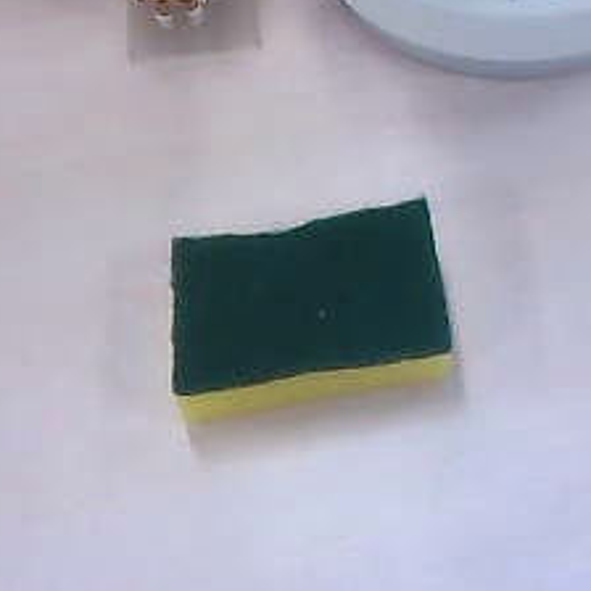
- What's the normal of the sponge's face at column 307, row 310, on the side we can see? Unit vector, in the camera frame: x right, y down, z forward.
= [-0.14, -0.50, -0.86]
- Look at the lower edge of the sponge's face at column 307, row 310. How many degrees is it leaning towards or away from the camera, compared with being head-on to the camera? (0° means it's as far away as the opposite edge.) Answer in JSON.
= {"direction": "towards", "degrees": 29}
